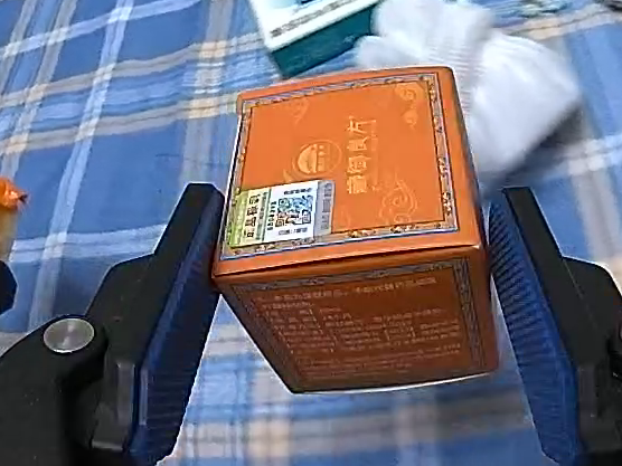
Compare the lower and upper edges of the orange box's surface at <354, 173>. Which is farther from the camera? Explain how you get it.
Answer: Normal (right, down, forward): x=-0.24, y=-0.40, z=-0.88
Result: Upper
